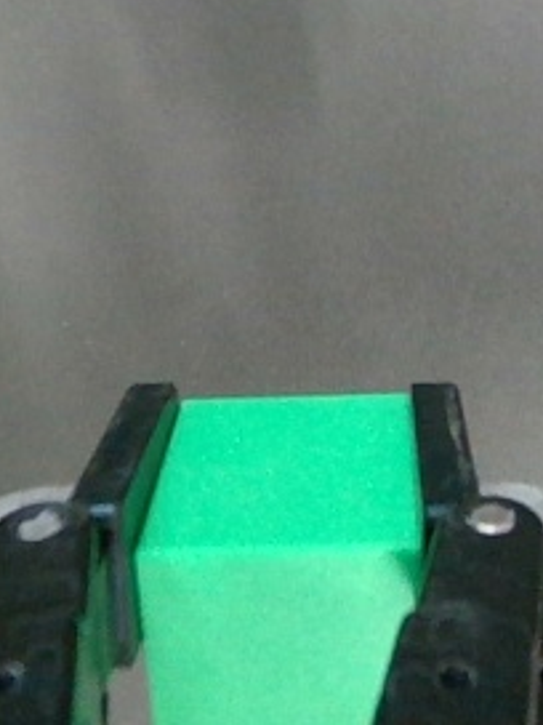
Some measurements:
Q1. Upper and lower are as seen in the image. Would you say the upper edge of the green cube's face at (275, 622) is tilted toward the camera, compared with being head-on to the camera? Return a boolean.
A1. true

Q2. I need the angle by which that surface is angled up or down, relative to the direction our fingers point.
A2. down by 7 degrees

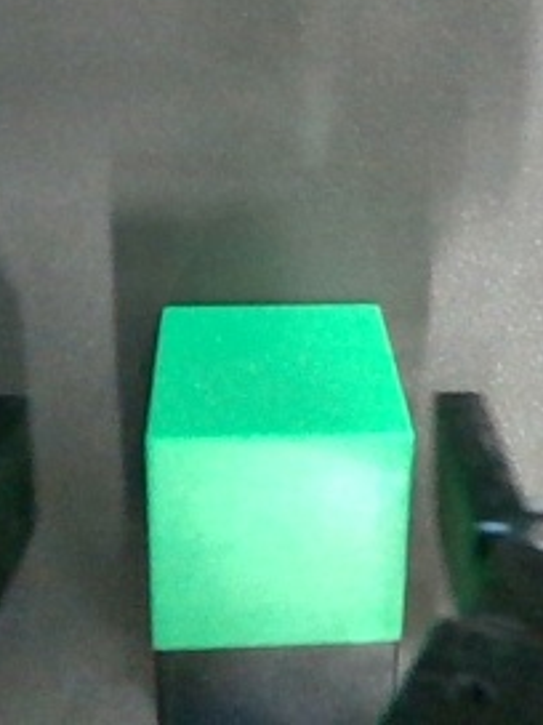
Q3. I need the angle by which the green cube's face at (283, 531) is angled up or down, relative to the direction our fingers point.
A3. down by 9 degrees

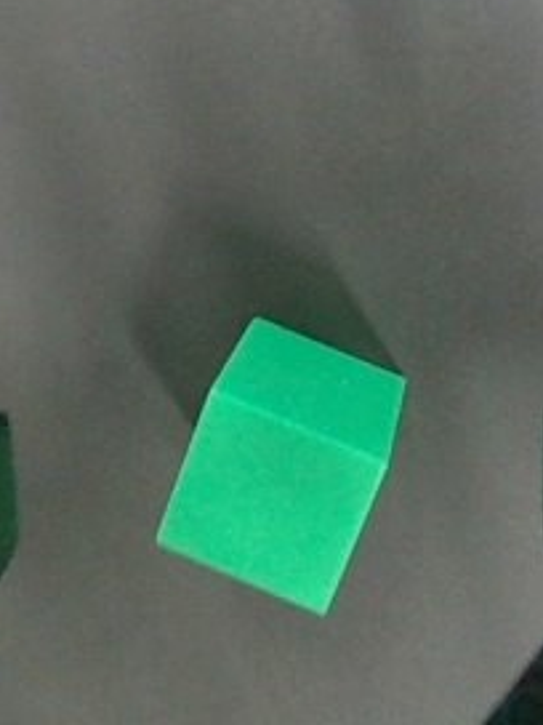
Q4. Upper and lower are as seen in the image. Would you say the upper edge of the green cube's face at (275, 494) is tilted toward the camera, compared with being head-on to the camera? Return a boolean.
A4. true

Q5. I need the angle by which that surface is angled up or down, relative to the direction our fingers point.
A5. down by 2 degrees

